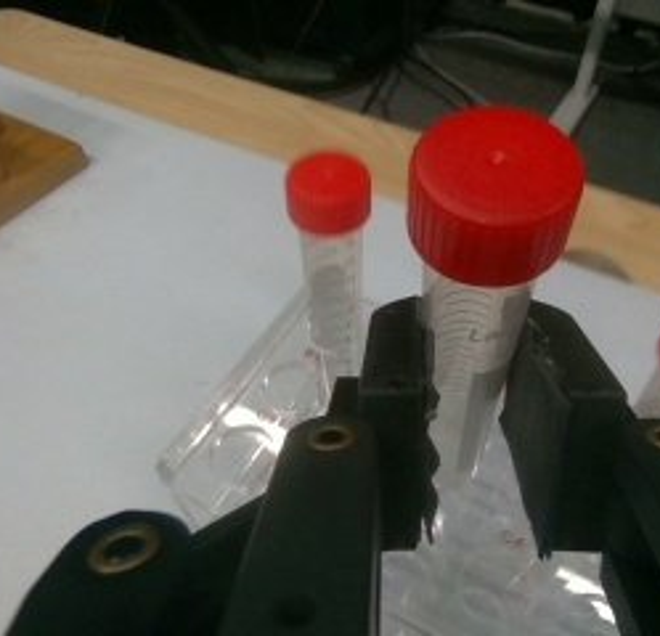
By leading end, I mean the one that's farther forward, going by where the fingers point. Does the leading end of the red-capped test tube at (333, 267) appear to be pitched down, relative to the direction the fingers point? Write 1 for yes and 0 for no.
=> 1
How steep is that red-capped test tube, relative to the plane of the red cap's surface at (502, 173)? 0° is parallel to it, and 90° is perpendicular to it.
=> 77 deg
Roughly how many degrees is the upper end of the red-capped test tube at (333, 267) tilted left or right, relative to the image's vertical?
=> left by 5 deg
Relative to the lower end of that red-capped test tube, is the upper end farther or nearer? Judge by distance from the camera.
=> nearer
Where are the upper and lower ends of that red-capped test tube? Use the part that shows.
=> (323, 152) and (342, 379)
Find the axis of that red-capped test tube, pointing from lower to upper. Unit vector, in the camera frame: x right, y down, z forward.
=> x=-0.06, y=-0.65, z=-0.76
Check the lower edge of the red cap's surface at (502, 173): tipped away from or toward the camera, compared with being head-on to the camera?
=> toward the camera
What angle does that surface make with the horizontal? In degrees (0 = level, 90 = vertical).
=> 12 deg
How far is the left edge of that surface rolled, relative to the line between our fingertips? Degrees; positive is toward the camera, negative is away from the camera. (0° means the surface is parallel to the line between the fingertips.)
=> -2
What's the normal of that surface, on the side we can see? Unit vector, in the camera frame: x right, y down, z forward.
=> x=-0.14, y=-0.47, z=-0.87
